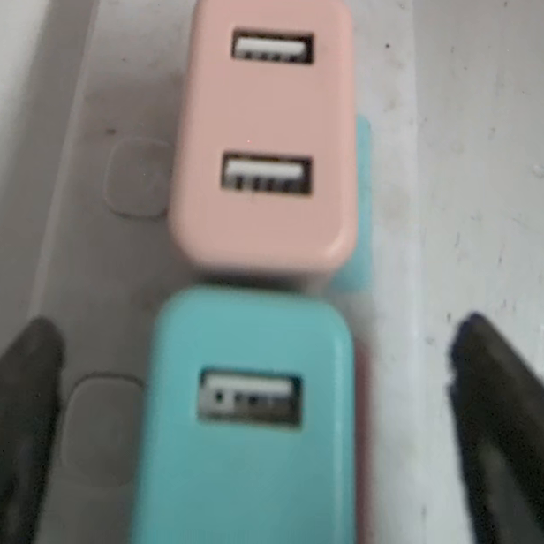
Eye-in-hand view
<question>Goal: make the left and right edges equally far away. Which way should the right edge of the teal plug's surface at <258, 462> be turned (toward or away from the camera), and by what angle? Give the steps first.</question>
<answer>Normal (right, down, forward): (0.09, -0.07, -0.99)
Result: turn it 4° toward the camera</answer>
